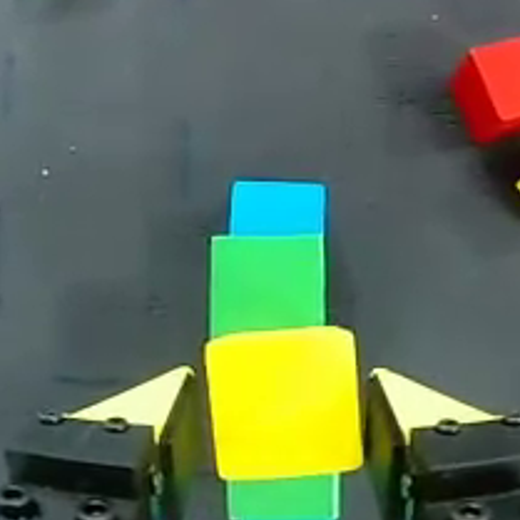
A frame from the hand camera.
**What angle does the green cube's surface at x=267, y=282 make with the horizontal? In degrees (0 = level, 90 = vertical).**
2°.

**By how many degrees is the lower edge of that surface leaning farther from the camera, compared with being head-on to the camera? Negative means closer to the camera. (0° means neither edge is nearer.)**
-5

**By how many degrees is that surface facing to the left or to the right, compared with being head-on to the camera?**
3° to the left.

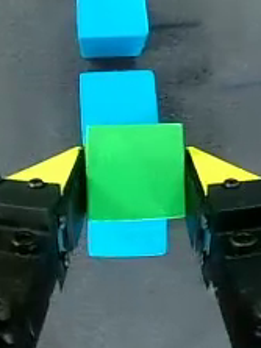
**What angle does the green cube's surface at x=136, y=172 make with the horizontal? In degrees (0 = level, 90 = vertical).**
3°.

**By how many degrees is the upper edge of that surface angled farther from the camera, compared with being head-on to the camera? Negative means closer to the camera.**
-1

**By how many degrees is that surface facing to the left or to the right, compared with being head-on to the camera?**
3° to the right.

